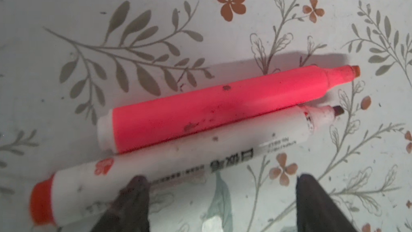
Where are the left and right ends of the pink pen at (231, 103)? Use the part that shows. (97, 137) and (359, 70)
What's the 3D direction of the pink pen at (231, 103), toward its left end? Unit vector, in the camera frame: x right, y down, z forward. [-0.96, 0.22, -0.19]
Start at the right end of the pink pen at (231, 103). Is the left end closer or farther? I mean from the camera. Closer.
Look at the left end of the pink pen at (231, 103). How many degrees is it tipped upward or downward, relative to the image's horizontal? 15° downward.
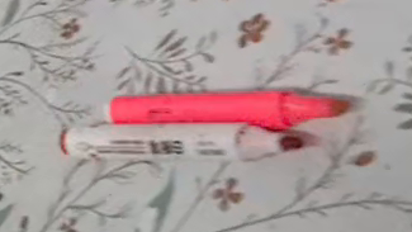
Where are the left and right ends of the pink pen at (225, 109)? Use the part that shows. (109, 110) and (349, 107)
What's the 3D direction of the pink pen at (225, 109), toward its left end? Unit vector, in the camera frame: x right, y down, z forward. [-0.82, 0.01, 0.57]
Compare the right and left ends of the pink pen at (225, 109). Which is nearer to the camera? The right end.
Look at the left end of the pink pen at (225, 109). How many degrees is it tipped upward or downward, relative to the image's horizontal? 1° downward.
